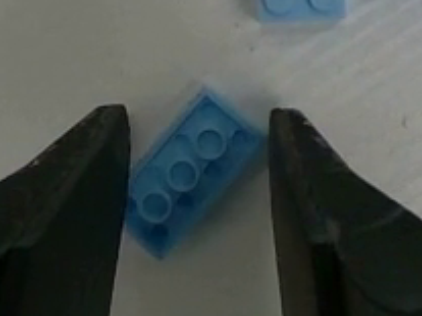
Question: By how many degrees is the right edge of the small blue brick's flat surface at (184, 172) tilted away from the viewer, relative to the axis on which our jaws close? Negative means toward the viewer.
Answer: 1

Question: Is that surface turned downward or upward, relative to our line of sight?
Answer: Down

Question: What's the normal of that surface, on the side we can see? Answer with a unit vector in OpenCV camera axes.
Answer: (-0.02, 0.18, -0.98)

